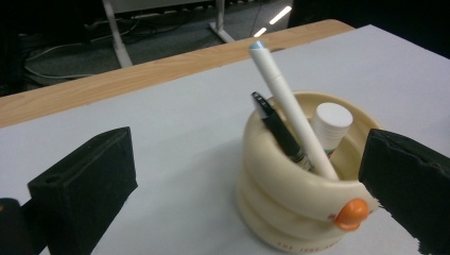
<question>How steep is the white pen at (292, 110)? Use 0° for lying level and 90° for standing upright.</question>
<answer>35 degrees.</answer>
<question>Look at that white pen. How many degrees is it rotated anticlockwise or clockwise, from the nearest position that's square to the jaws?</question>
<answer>30 degrees anticlockwise.</answer>
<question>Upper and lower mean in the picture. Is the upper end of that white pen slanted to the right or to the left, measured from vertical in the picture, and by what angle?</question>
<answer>29 degrees to the left.</answer>
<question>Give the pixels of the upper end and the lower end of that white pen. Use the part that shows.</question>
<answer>(255, 42) and (331, 182)</answer>
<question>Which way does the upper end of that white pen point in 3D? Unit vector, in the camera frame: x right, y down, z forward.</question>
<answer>[-0.48, -0.88, -0.01]</answer>
